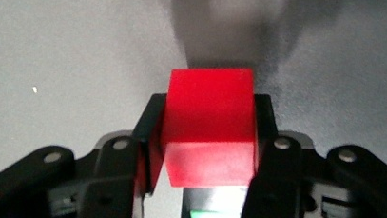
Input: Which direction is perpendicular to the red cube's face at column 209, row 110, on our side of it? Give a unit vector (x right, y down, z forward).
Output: (-0.12, -0.48, -0.87)
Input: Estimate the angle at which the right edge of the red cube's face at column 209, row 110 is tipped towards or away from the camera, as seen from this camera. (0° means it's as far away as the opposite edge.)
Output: 5° towards
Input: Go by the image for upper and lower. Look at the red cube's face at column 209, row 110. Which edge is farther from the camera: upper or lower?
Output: Upper
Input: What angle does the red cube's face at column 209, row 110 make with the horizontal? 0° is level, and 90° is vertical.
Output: 82°
